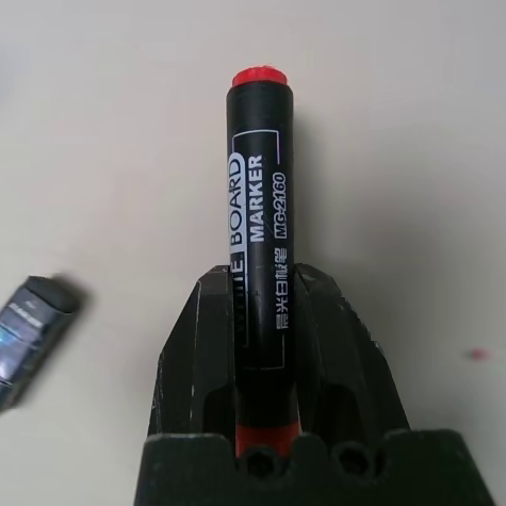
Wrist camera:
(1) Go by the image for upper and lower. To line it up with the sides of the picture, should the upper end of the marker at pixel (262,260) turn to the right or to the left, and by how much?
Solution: turn it 2 deg right
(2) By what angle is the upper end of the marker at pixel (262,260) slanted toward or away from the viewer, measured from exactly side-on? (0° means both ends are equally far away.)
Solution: 2 deg away
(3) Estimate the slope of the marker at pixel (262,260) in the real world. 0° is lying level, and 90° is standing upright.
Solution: 5 deg
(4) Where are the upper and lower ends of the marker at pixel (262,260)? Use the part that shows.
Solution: (257,67) and (267,455)
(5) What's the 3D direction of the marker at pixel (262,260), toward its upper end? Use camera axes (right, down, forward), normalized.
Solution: [-0.03, -1.00, 0.04]
